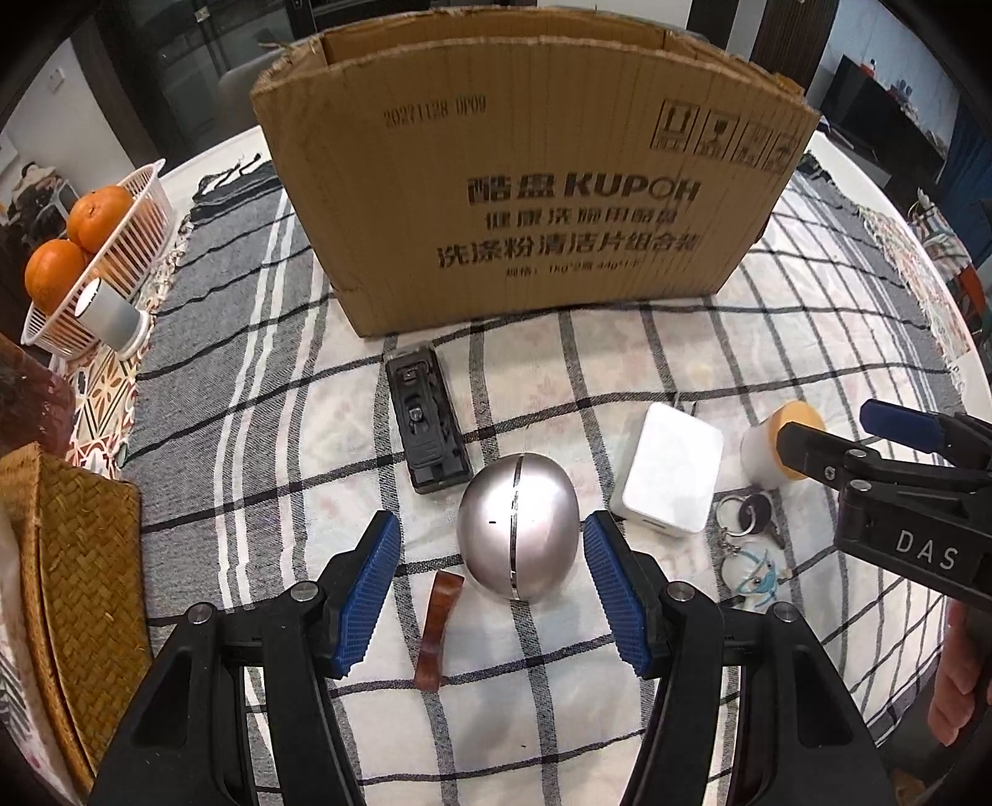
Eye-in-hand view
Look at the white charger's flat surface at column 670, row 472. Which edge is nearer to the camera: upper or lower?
The lower edge.
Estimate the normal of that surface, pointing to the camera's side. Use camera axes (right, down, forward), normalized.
x=-0.02, y=-0.39, z=-0.92
